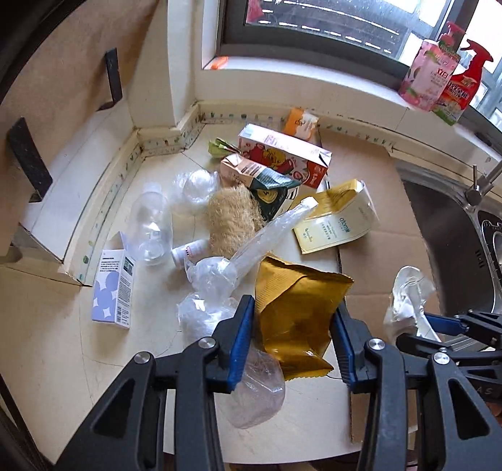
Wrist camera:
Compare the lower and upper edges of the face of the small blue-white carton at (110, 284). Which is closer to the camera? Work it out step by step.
Normal (right, down, forward): x=0.06, y=-0.51, z=-0.86
Result: The lower edge

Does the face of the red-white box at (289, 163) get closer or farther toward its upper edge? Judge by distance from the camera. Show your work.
Normal (right, down, forward): x=-0.37, y=0.81, z=-0.46
Result: Closer

